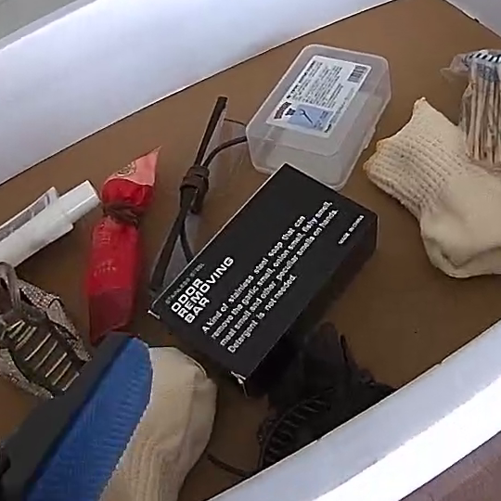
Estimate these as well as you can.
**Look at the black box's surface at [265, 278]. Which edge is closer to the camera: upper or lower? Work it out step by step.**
Normal (right, down, forward): (-0.18, -0.51, -0.84)
Result: The lower edge.

